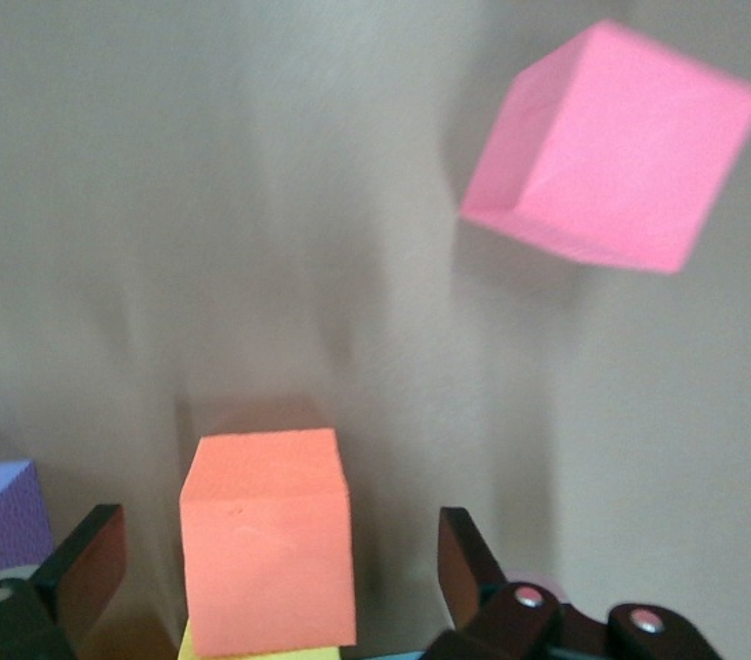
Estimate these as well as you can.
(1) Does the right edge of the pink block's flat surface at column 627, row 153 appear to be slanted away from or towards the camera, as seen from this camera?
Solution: Away
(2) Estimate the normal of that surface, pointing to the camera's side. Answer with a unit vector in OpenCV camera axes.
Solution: x=0.15, y=0.18, z=-0.97
